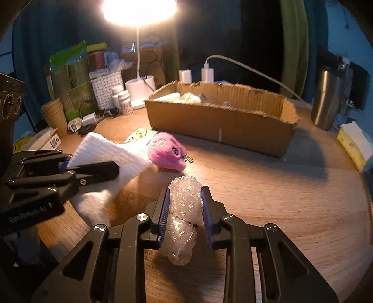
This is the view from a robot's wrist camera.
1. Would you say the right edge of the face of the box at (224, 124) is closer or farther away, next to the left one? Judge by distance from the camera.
Closer.
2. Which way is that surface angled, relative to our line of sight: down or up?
Down.
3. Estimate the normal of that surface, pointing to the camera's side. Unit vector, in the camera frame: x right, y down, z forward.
[-0.42, 0.72, -0.55]
